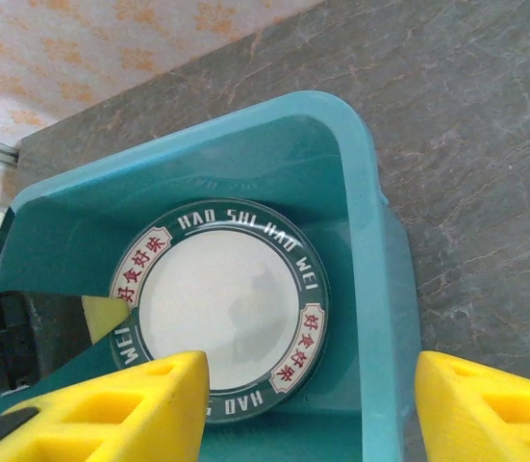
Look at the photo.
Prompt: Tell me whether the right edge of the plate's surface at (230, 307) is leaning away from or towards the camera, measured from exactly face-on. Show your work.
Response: Normal (right, down, forward): (-0.28, -0.11, -0.95)
Result: towards

